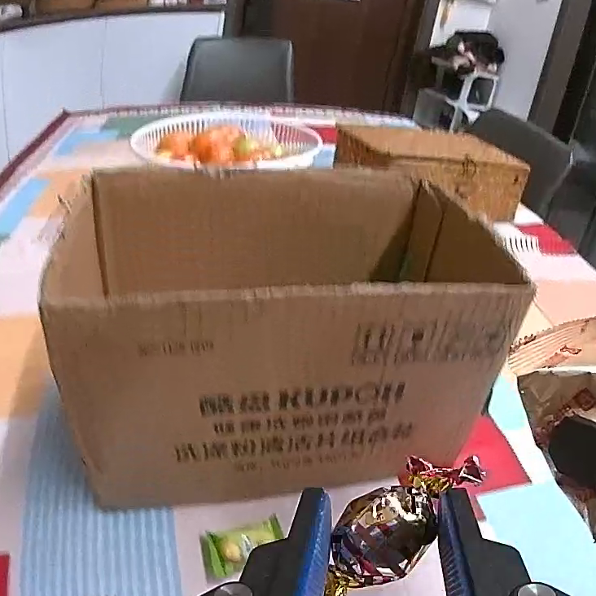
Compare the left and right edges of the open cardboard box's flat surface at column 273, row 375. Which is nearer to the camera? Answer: left
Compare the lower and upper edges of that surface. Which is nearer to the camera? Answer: upper
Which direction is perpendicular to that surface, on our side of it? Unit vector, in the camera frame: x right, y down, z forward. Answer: [0.18, 0.58, -0.80]
